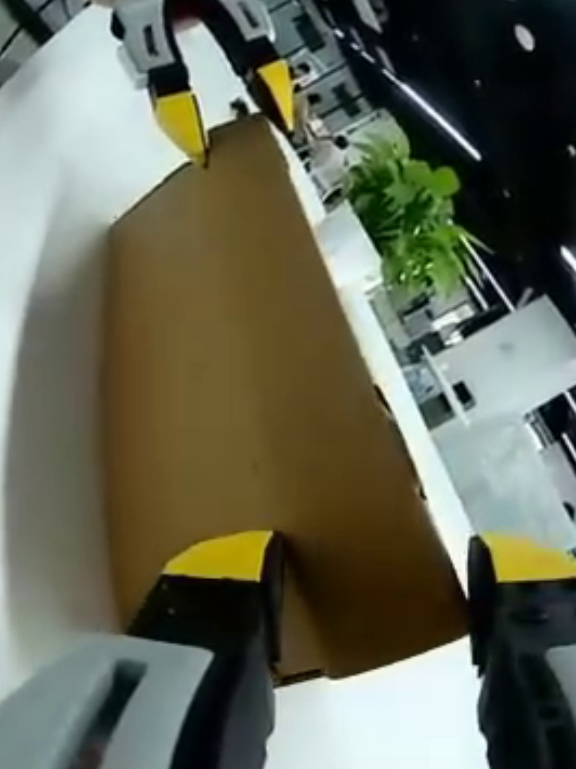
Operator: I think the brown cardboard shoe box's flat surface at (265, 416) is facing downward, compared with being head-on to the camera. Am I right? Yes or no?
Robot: No
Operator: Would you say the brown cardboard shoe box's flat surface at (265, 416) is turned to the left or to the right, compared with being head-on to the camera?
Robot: Left
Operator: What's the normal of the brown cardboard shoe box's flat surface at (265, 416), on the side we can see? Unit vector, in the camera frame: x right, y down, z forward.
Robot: x=-0.55, y=-0.35, z=-0.76
